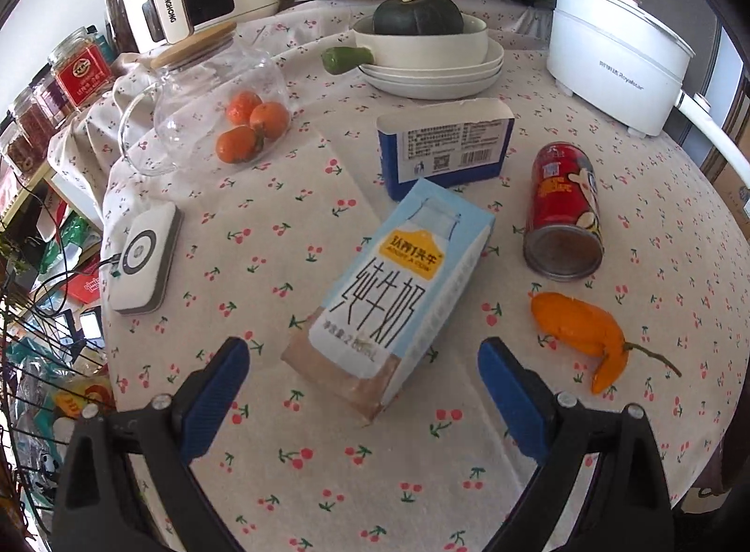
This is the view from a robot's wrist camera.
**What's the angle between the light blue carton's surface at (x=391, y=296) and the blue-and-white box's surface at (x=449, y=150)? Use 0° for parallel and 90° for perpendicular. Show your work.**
Normal (right, down, forward): x=-0.03, y=-0.41, z=-0.91
Other normal: x=0.27, y=0.84, z=-0.48
Result: 85 degrees.

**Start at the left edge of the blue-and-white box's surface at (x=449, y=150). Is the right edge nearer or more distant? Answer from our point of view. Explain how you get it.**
Normal (right, down, forward): x=0.27, y=0.84, z=-0.48
Result: More distant.

